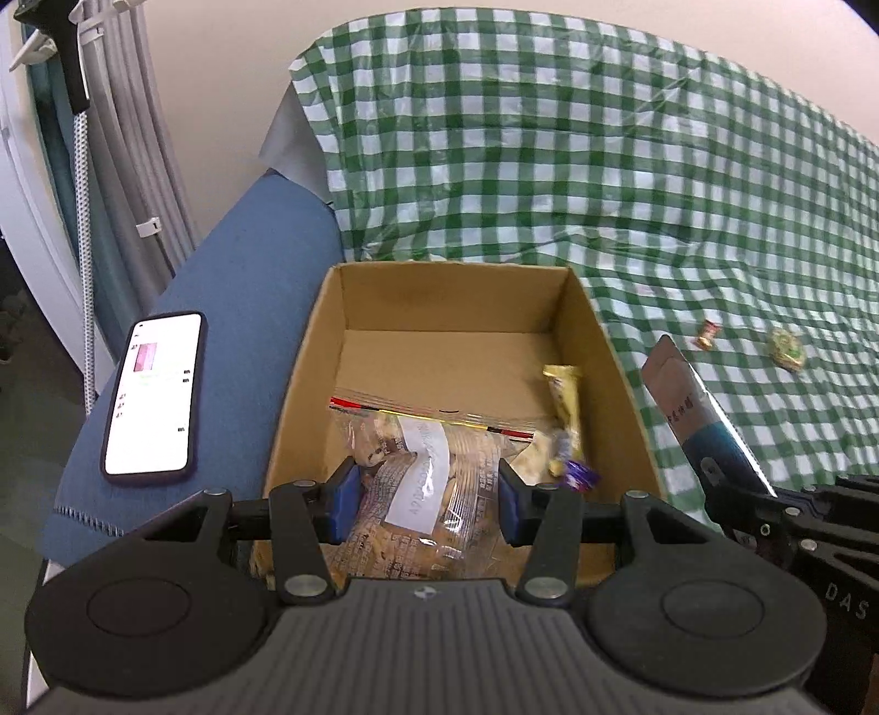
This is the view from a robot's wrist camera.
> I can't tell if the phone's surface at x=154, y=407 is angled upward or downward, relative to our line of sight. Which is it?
up
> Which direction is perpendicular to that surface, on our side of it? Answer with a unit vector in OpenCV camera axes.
(0.19, -0.68, -0.71)
